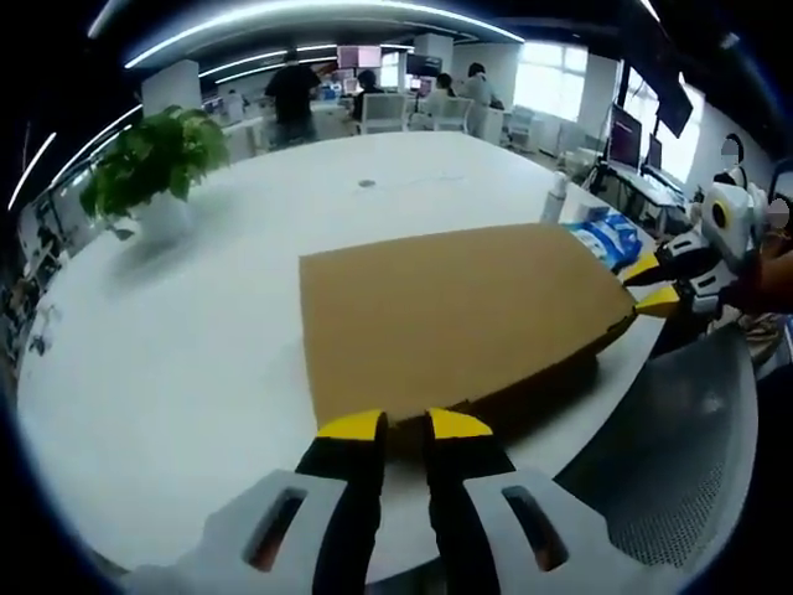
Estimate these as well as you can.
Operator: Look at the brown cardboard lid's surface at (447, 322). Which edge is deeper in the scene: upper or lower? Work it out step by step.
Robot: Normal (right, down, forward): (0.04, -0.66, -0.75)
Result: upper
